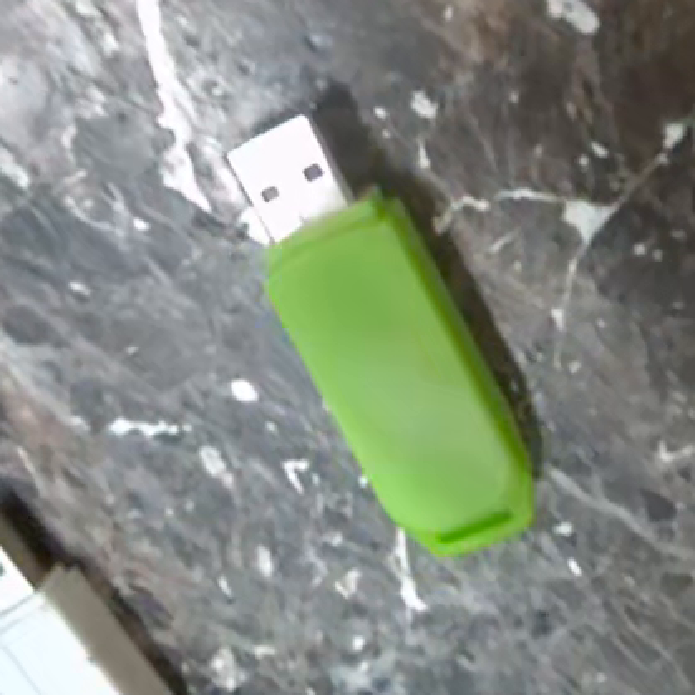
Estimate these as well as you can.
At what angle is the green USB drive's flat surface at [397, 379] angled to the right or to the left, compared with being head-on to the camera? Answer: Left by 10 degrees
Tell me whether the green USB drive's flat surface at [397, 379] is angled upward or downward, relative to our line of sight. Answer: Down
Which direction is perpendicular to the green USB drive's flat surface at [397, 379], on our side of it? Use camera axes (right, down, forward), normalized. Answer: [-0.20, 0.44, -0.88]
